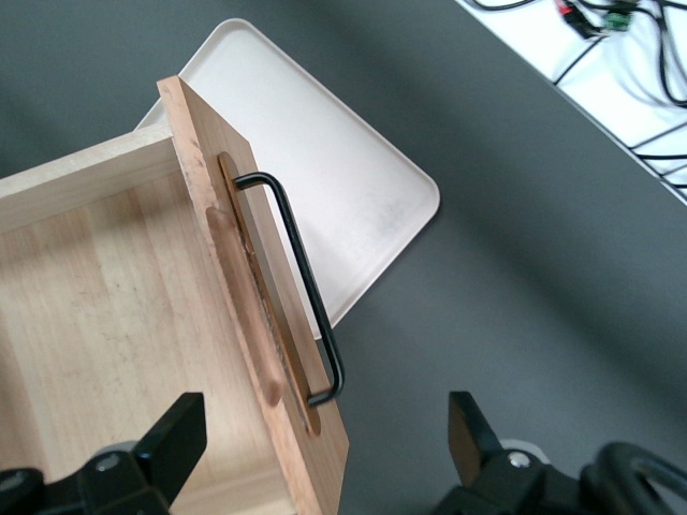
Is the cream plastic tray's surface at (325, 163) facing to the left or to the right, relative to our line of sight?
Left
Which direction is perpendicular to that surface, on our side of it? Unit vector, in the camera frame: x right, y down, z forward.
(-0.12, 0.02, -0.99)
